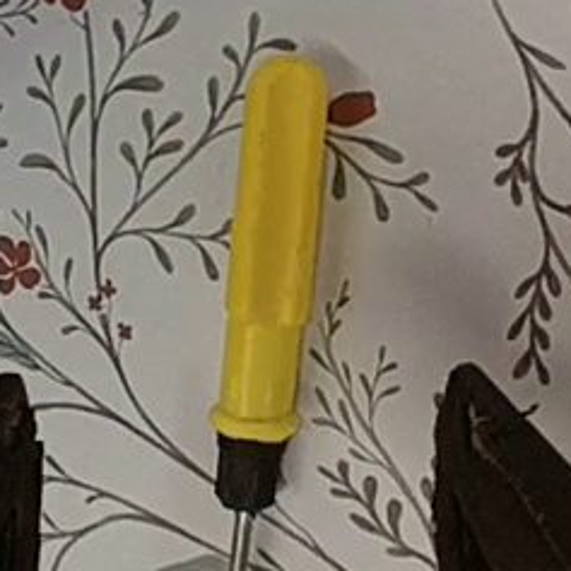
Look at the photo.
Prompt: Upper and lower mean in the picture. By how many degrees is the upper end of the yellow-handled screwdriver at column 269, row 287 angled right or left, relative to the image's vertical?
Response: 6 deg right

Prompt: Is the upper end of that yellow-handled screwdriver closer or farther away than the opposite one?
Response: Closer

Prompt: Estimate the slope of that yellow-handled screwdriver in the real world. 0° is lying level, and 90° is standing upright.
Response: 5 deg

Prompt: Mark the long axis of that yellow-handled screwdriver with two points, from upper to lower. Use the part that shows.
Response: column 292, row 56 and column 242, row 518

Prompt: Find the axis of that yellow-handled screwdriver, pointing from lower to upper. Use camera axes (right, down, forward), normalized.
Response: (0.10, -0.97, -0.22)

